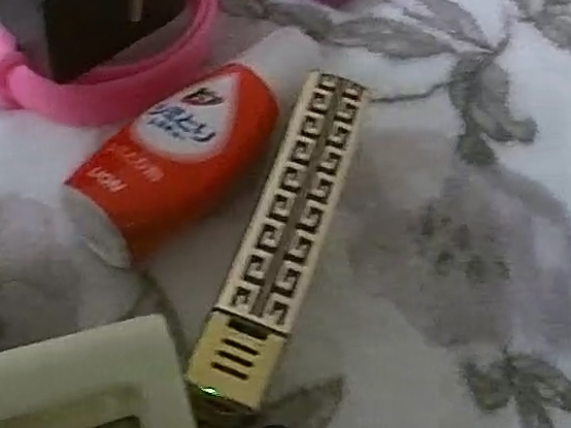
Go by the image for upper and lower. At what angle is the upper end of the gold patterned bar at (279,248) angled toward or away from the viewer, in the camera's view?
Away from the viewer by 30 degrees
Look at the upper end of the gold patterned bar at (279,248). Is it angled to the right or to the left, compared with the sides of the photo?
To the right
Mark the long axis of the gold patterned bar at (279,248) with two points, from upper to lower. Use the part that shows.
(338,75) and (210,417)
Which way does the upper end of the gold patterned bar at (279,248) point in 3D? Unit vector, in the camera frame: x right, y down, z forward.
(0.31, -0.80, 0.51)
